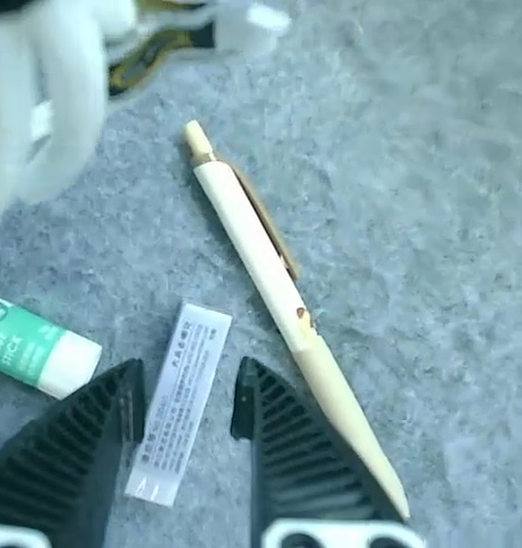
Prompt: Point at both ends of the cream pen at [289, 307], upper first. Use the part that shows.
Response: [189, 122] and [403, 519]

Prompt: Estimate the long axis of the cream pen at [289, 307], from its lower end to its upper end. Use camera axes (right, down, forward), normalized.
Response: (-0.47, -0.88, -0.07)

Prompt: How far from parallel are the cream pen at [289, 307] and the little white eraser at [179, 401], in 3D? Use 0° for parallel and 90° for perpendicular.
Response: 45°.

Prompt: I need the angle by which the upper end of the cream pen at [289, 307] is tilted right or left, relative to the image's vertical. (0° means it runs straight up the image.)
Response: Left by 28°.

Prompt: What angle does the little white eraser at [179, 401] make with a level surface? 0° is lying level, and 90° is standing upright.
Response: 0°.

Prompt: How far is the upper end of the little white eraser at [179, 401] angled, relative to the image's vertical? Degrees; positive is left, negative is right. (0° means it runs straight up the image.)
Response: -17

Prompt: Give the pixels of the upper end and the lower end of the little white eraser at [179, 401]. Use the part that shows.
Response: [207, 309] and [149, 502]

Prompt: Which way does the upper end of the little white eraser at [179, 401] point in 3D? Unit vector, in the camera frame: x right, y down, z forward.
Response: (0.29, -0.96, 0.04)

